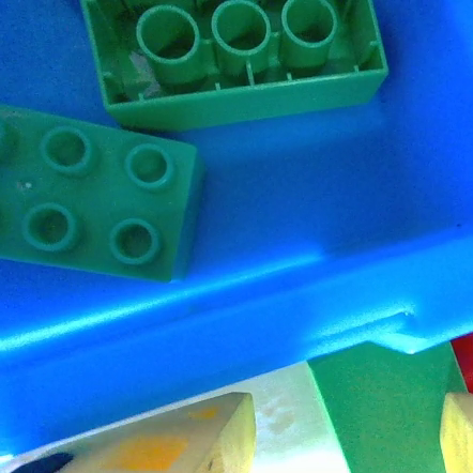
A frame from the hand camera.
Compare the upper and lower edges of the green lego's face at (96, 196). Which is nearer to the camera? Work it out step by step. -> Normal (right, down, forward): [-0.05, -0.09, -0.99]
Result: Lower.
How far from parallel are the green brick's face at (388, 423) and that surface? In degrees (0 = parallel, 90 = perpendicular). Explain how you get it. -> Normal (right, down, forward): [-0.04, -0.06, -1.00]
Other normal: [-0.05, -0.09, -0.99]
Result: 2 deg.
